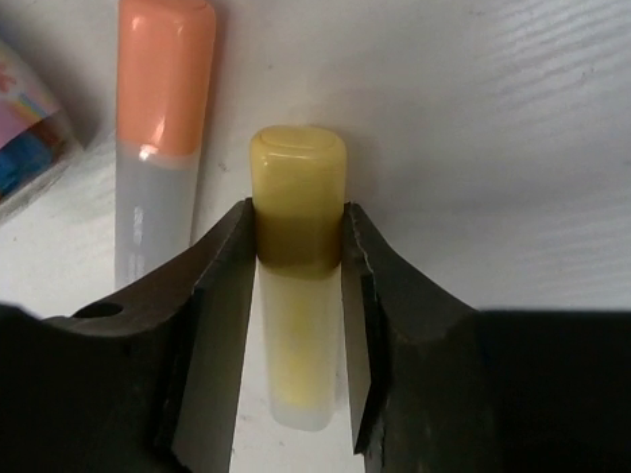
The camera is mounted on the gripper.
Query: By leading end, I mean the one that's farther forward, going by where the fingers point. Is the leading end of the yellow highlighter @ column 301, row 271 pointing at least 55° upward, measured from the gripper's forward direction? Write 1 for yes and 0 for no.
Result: 1
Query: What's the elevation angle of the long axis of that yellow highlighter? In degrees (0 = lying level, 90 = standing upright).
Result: 2°
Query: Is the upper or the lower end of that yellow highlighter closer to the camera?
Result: Upper
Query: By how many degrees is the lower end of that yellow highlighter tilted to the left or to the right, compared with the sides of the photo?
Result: Right by 1°
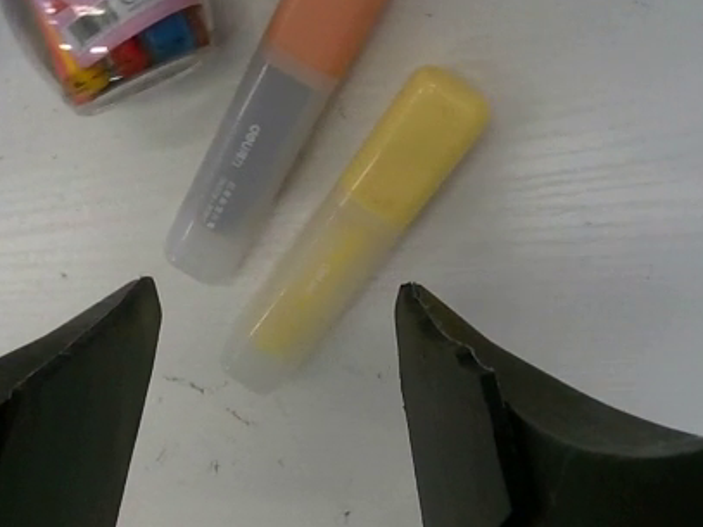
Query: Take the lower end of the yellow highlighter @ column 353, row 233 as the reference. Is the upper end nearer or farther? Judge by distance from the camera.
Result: Nearer
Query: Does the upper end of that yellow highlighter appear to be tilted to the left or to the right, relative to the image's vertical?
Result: Right
